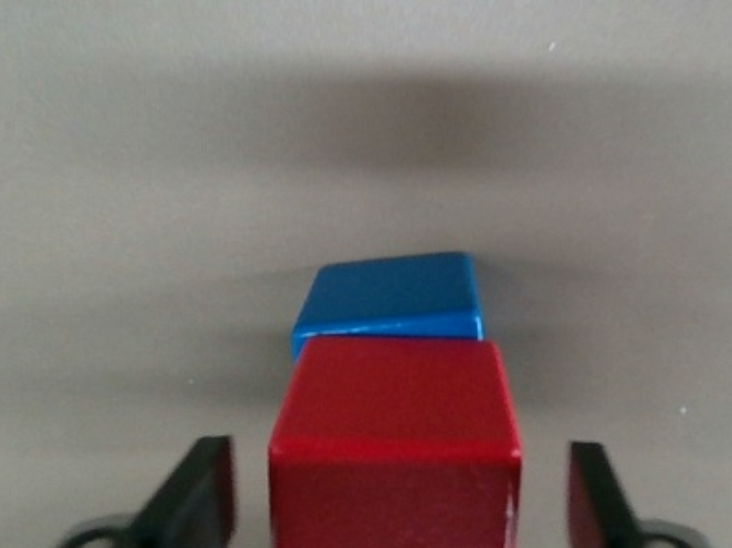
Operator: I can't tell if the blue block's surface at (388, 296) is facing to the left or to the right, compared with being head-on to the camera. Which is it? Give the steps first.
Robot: Normal (right, down, forward): (-0.12, -0.93, -0.35)
Result: Left.
